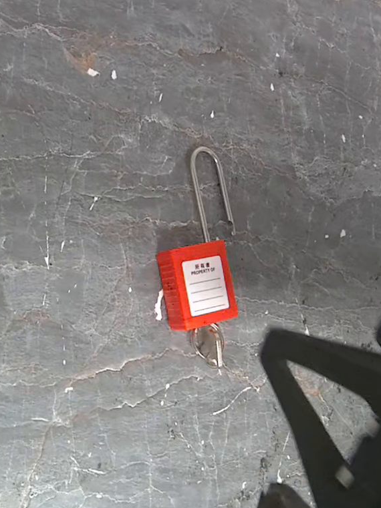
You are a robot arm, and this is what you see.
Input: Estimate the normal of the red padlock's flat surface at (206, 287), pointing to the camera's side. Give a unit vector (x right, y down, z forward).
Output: [0.51, -0.14, -0.85]
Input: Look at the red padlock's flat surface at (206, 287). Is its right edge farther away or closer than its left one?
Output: farther away
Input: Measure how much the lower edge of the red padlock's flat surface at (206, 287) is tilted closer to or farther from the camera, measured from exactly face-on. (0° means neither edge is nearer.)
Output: closer by 5°
